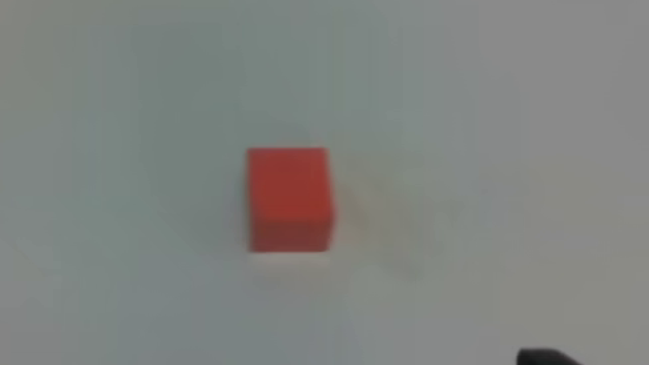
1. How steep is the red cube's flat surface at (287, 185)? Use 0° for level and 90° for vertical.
2°.
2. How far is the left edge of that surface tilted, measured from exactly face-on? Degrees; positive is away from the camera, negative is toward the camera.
-8
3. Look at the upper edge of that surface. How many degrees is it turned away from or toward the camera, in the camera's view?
27° away.
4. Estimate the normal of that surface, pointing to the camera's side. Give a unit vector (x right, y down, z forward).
(0.16, -0.46, -0.87)
